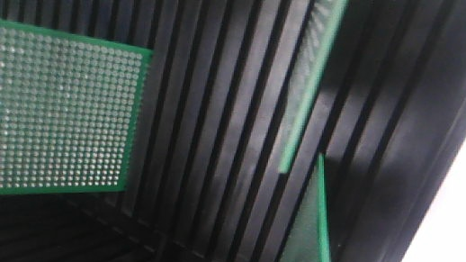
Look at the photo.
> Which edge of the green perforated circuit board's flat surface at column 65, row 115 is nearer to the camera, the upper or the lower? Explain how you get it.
Normal (right, down, forward): x=0.59, y=0.36, z=-0.72
Result: upper
